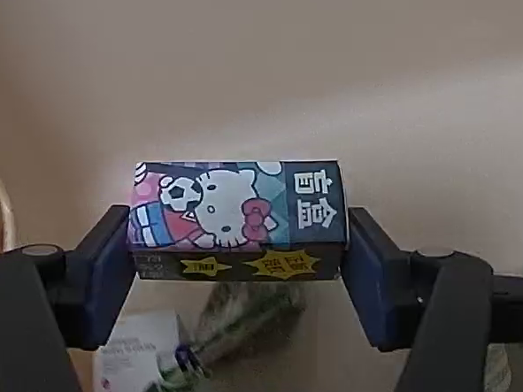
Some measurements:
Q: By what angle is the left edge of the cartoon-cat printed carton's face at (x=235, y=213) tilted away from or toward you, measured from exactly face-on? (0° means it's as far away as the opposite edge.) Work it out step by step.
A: Normal (right, down, forward): x=0.03, y=-0.53, z=-0.85
Result: 0°.
